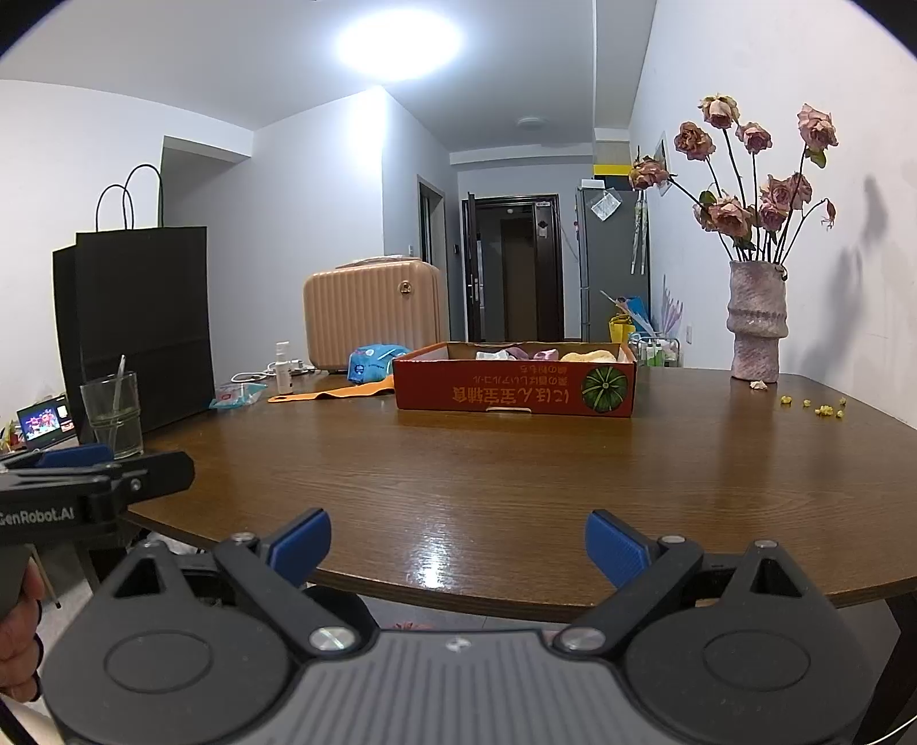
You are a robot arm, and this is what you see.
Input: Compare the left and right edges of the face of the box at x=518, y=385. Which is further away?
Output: left
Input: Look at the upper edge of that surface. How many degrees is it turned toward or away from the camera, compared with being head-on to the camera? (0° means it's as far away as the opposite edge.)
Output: toward by 15 degrees
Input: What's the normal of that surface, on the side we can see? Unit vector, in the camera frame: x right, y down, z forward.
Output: [-0.29, 0.24, -0.93]
